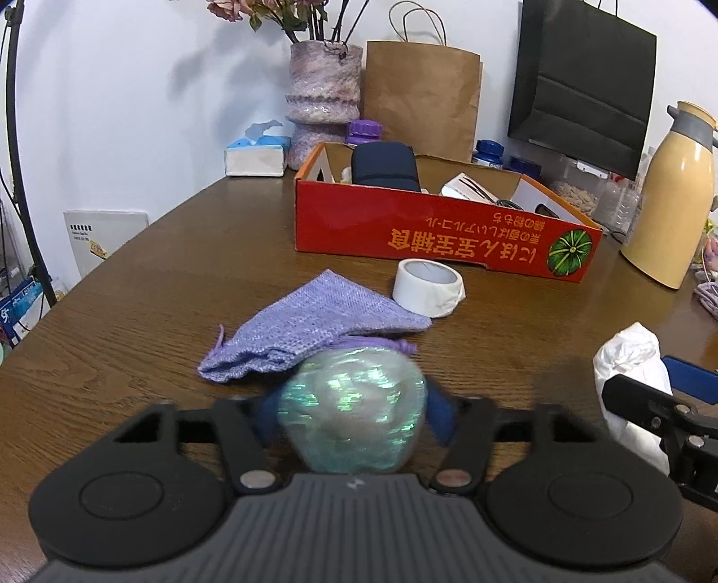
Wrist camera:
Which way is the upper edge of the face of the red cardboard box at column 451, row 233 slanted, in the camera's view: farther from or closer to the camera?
closer
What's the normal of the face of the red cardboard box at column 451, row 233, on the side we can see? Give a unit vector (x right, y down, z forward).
(0.00, 0.60, -0.80)
